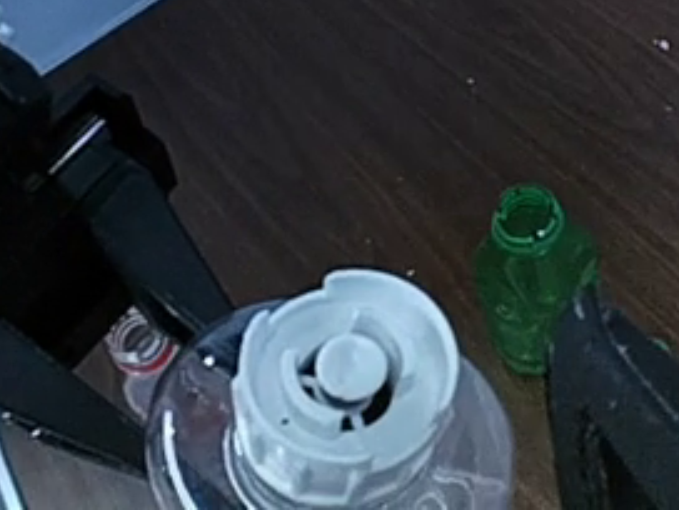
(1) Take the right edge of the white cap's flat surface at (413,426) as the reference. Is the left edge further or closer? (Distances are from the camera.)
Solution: Closer
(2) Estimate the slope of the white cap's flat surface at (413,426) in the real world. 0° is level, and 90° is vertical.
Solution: 27°
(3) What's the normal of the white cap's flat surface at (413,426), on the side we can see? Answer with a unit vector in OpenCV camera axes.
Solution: (0.12, -0.19, -0.97)
